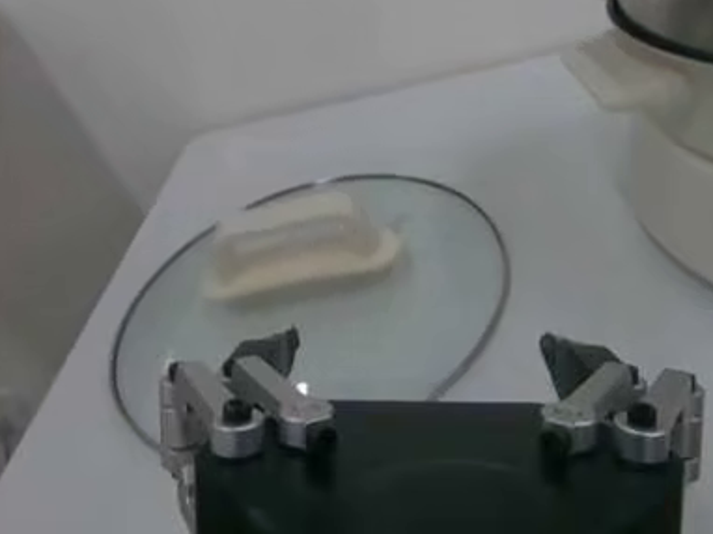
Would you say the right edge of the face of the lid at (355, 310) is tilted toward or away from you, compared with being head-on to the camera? Toward me
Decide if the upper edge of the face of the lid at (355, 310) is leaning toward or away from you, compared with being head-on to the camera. Away from me
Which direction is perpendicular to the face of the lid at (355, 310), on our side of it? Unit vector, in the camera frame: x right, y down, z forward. x=-0.26, y=-0.77, z=-0.59
